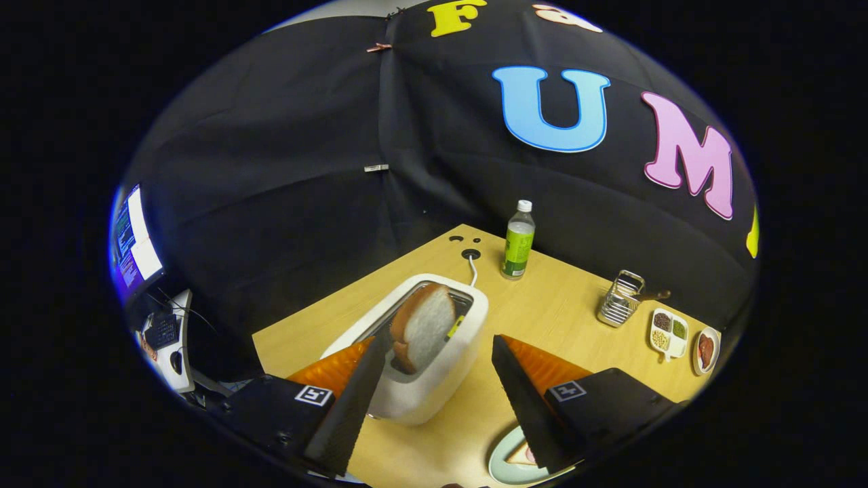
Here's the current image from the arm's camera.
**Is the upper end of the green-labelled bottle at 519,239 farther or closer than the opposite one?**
Closer

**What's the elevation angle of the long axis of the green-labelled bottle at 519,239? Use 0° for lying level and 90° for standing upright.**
78°

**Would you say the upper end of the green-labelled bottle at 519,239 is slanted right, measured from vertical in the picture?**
Yes

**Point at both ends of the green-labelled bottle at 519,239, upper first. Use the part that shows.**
525,200 and 511,279

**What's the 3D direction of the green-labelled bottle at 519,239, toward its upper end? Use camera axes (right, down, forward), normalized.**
[0.01, -0.93, -0.36]

